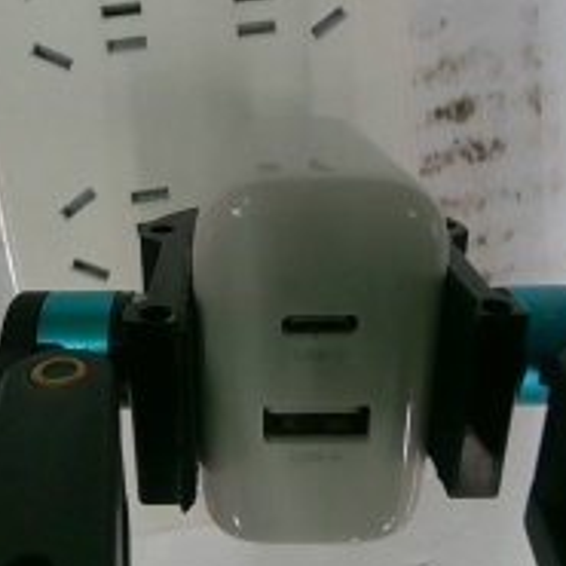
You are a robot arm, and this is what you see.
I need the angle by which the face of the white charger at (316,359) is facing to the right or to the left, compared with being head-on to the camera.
to the right by 8 deg

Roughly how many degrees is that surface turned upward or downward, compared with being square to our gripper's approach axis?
0 deg

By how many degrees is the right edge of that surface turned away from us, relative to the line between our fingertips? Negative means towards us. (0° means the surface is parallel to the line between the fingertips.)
0

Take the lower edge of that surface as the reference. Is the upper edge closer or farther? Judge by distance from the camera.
closer

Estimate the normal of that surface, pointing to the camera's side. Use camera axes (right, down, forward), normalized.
(0.08, 0.33, -0.94)

